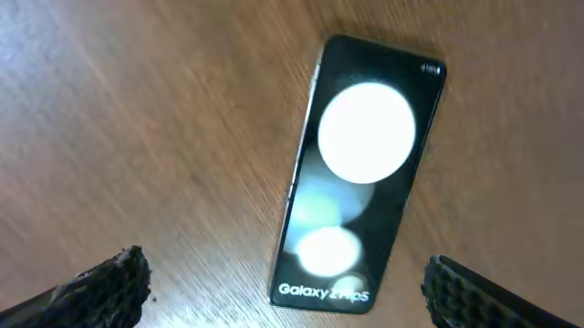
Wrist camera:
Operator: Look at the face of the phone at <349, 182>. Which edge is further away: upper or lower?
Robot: Lower
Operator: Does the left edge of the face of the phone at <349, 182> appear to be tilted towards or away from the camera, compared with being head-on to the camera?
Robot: Towards
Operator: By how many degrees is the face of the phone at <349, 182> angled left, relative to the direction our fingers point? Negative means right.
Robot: -7
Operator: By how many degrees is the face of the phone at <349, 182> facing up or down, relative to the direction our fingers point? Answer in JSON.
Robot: {"direction": "up", "degrees": 13}
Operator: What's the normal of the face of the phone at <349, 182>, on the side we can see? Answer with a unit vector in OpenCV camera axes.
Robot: (0.12, 0.23, -0.97)
